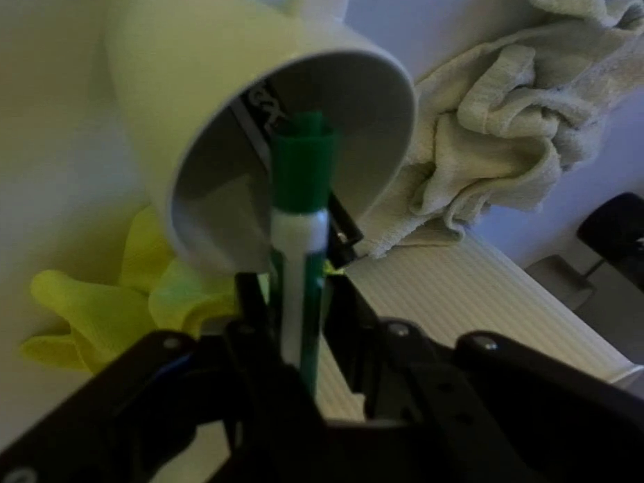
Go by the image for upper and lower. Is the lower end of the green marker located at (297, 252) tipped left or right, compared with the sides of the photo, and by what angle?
left by 1 deg

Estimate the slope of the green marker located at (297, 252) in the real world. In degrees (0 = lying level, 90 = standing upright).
21 deg

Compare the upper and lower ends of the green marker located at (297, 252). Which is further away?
lower

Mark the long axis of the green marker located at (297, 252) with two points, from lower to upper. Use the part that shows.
(295, 393) and (300, 112)

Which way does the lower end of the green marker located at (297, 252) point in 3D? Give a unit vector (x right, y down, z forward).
x=-0.04, y=0.89, z=0.45

